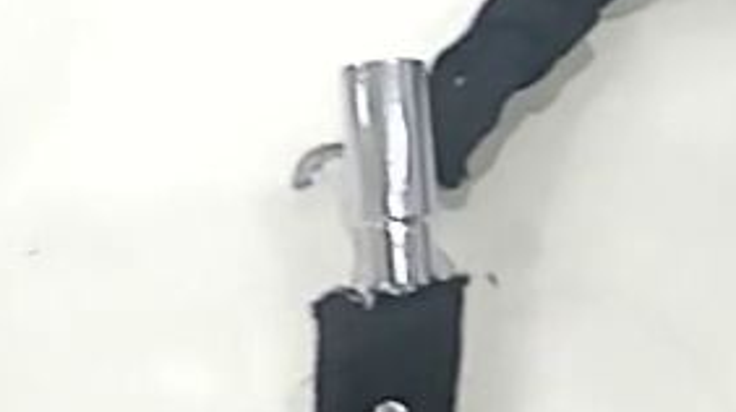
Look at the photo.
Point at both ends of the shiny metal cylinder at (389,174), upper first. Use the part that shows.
(383,58) and (395,291)

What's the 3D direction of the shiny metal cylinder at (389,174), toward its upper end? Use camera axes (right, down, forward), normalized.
[-0.05, -1.00, 0.03]

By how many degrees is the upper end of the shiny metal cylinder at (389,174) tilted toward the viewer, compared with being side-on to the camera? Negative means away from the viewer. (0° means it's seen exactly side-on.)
-3

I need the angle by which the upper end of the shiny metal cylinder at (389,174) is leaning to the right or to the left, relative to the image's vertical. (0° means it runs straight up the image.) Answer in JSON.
{"direction": "left", "degrees": 3}

